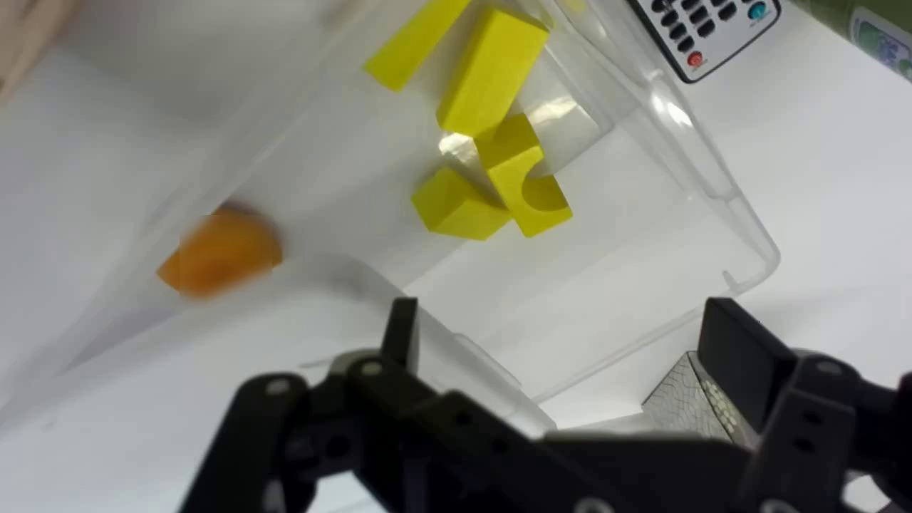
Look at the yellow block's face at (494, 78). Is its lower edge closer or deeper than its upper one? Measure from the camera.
Deeper.
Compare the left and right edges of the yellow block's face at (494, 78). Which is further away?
Right.
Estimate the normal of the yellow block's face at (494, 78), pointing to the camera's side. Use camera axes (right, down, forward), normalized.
(0.14, 0.76, -0.63)
